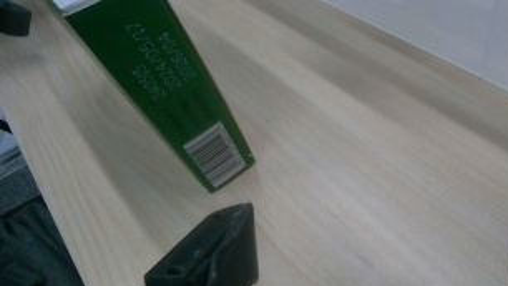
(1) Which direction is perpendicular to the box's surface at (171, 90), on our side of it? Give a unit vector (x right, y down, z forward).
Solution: x=0.52, y=0.48, z=-0.70
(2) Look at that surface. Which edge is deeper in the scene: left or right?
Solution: the right edge
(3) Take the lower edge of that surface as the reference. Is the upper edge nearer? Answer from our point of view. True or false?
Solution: true
